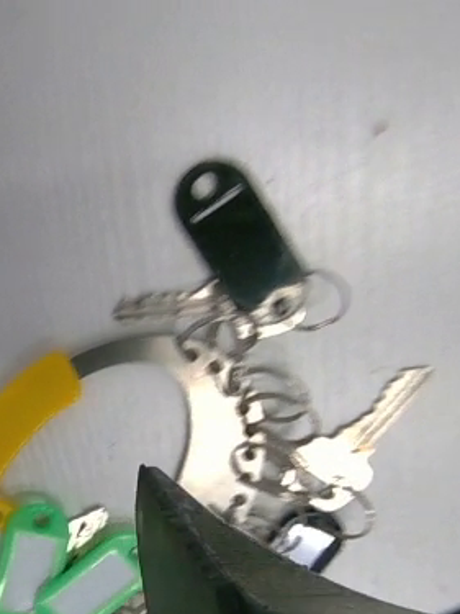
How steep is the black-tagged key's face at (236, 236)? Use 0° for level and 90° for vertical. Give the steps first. Normal (right, down, forward): [0.12, 0.20, -0.97]
Up: [0.17, 0.23, -0.96]
Result: 3°
